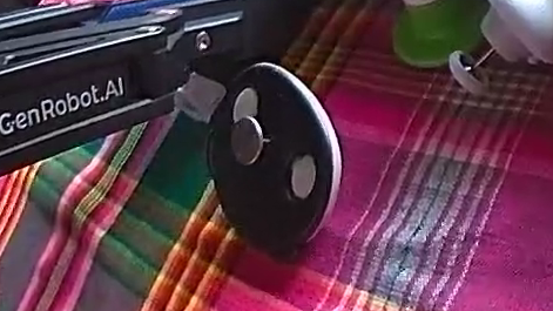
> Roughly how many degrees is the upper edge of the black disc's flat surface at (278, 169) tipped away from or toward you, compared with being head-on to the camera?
2 degrees away from me
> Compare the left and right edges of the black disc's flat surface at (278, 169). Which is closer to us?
The right edge
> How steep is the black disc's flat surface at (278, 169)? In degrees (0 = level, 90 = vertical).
32 degrees
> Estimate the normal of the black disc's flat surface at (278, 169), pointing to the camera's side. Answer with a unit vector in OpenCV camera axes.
x=-0.60, y=-0.05, z=-0.80
